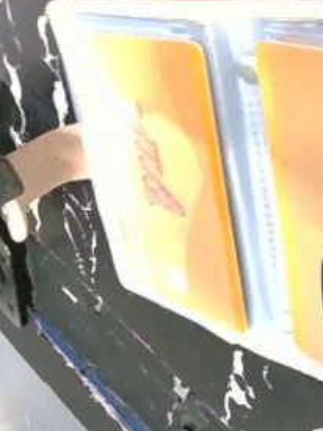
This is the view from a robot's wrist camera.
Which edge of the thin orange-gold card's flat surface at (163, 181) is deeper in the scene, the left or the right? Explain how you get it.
Normal (right, down, forward): x=-0.74, y=0.43, z=-0.52
Result: Left.
